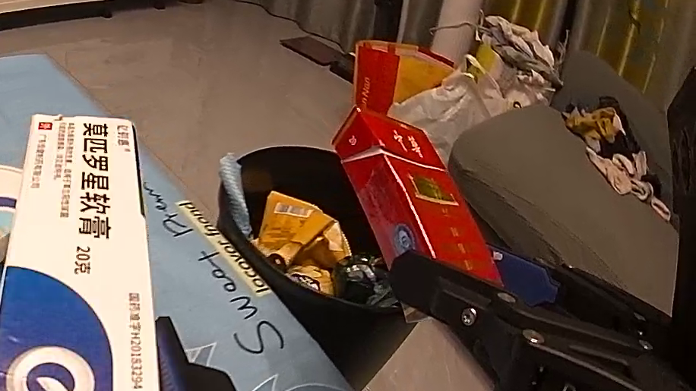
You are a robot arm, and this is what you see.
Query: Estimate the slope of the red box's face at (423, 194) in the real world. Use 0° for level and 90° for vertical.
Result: 16°
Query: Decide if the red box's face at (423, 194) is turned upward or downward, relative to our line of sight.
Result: up
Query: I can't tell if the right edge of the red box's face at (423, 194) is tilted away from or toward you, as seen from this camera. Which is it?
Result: away
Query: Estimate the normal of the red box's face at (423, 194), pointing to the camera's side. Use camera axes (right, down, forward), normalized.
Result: x=0.58, y=-0.61, z=-0.53
